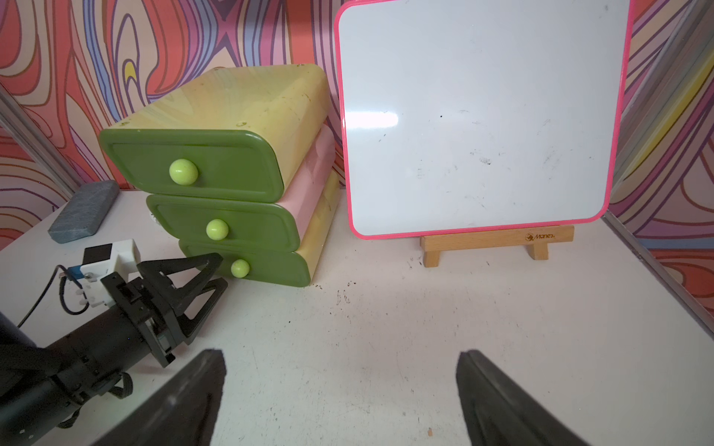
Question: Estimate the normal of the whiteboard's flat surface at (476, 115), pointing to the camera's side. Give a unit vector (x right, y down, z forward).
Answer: x=0.02, y=0.22, z=-0.97

